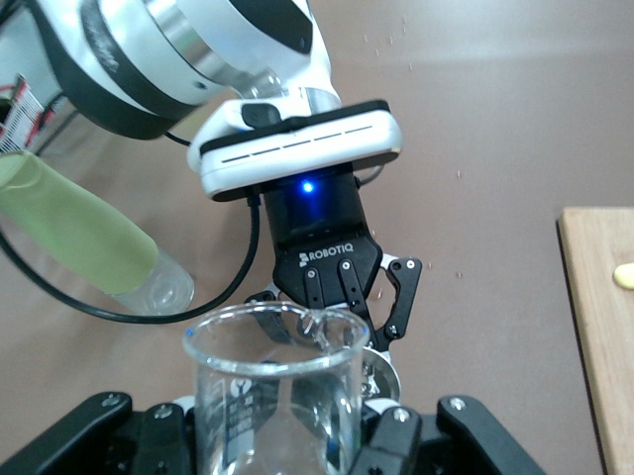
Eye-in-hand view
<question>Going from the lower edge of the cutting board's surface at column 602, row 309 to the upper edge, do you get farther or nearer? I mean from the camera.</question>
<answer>farther</answer>
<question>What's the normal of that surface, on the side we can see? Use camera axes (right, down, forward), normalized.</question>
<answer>(-0.23, -0.52, -0.82)</answer>
